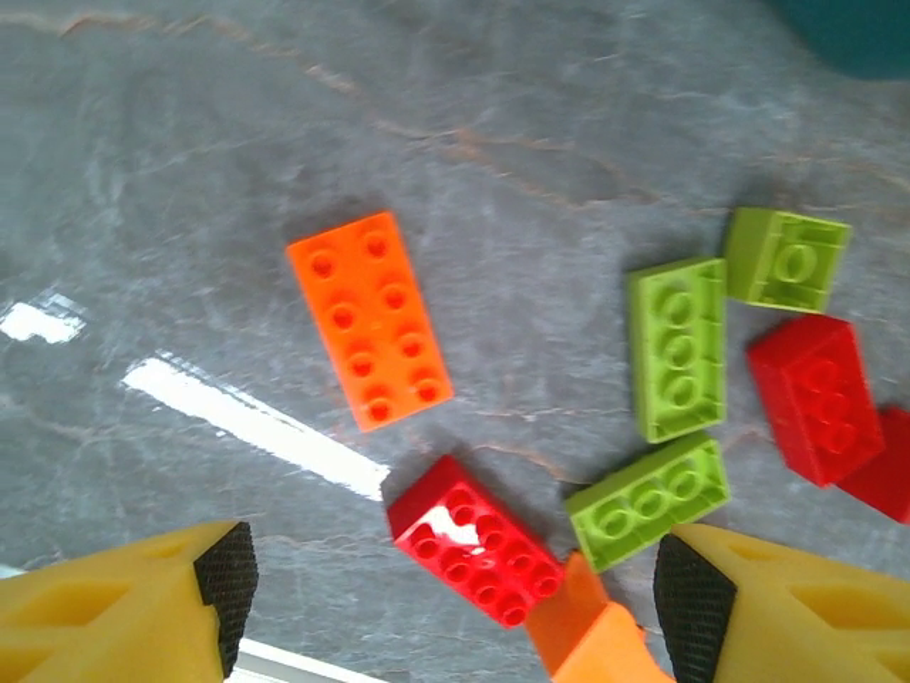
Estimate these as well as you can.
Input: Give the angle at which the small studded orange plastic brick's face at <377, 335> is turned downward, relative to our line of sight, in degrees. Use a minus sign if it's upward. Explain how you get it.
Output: Normal (right, down, forward): [0.31, 0.26, -0.91]
Result: 15
